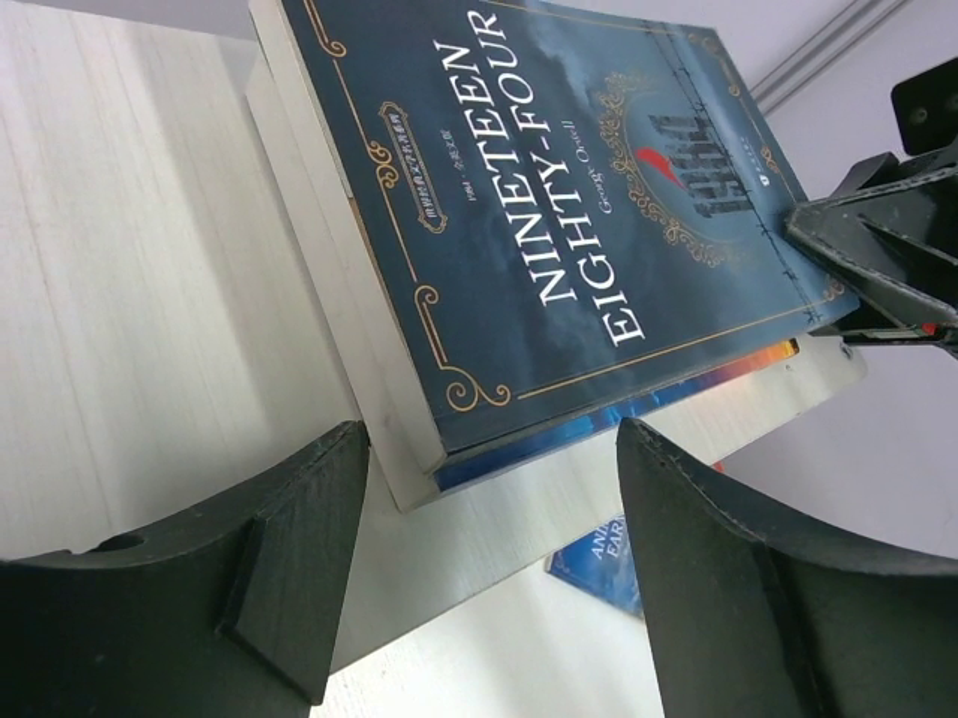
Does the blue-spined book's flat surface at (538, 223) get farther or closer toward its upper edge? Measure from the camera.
farther
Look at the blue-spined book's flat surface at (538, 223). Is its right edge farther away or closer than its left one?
farther away
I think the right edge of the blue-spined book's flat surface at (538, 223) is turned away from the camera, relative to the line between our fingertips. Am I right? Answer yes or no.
yes
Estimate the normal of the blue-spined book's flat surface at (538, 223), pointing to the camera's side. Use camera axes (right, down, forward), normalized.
x=0.50, y=-0.33, z=-0.80
